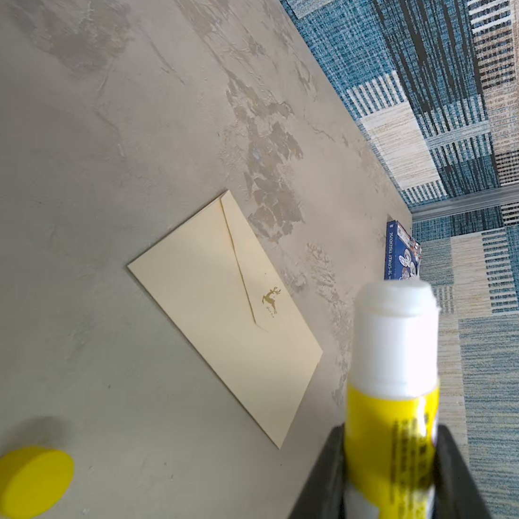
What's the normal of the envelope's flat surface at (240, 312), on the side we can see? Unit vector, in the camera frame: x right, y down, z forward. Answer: [0.72, -0.12, -0.69]
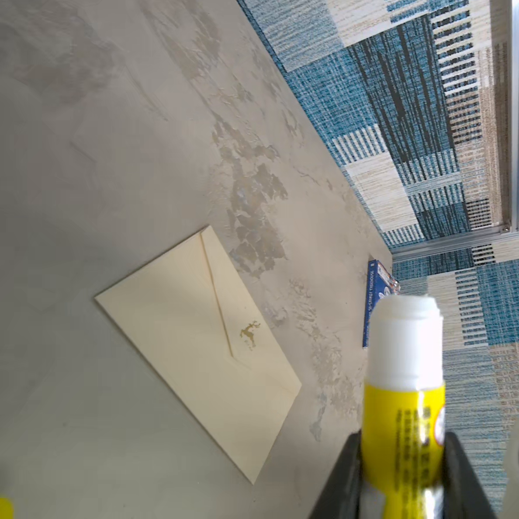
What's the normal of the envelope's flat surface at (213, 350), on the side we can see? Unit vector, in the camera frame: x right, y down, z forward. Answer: [0.75, -0.17, -0.64]
